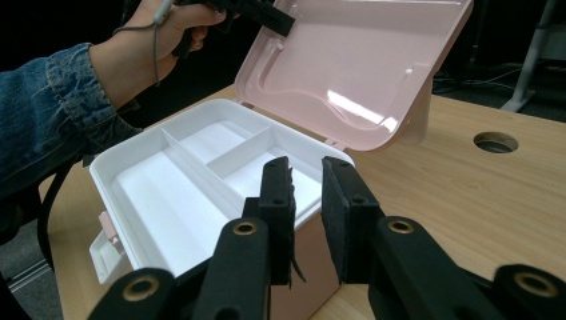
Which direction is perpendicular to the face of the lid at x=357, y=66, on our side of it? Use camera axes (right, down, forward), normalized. (-0.67, -0.18, -0.72)
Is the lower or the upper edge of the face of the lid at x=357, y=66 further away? upper
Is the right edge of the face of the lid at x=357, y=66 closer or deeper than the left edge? closer
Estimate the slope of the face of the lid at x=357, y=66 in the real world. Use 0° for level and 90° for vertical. 45°
